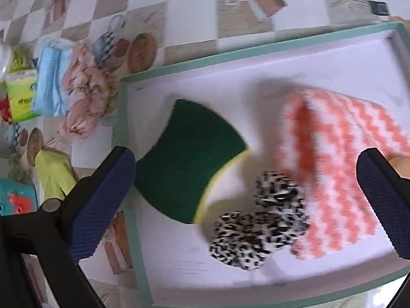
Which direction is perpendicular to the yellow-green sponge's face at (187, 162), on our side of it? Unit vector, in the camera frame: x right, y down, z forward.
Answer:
[-0.24, -0.09, -0.97]
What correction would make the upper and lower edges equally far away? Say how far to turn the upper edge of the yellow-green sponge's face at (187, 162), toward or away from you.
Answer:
Turn it 3 degrees toward me
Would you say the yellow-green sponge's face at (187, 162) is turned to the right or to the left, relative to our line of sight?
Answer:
Left
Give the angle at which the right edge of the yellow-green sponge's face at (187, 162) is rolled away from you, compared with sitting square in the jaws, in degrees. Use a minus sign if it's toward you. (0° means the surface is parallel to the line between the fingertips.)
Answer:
-6
